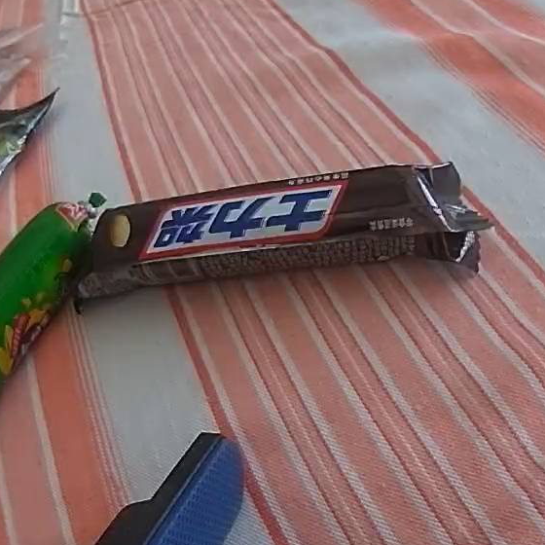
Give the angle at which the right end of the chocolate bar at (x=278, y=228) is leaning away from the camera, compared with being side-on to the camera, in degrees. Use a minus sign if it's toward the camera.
-14
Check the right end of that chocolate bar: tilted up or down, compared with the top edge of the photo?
Up
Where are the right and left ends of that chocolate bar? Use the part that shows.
(x=487, y=201) and (x=72, y=261)
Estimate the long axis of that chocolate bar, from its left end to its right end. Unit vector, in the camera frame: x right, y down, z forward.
x=0.97, y=-0.13, z=-0.23
